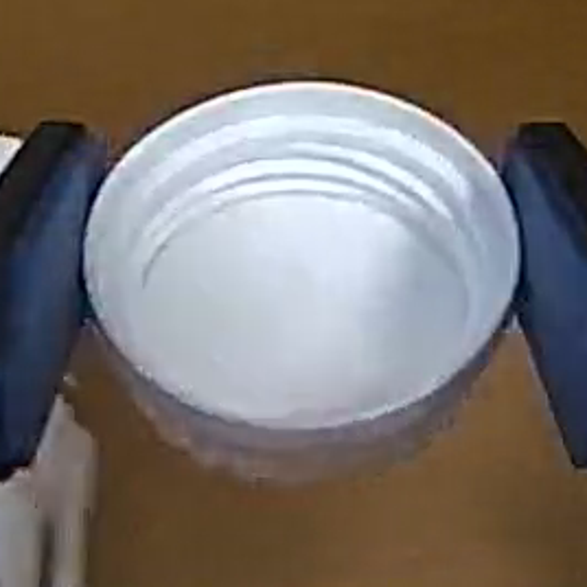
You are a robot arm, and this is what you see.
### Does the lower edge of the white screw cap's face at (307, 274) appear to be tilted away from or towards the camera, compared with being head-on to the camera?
Towards.

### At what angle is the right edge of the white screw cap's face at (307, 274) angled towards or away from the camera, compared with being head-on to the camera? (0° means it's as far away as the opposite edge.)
2 degrees towards.

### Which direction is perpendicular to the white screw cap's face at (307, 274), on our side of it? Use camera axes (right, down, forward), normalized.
x=-0.04, y=-0.45, z=-0.89

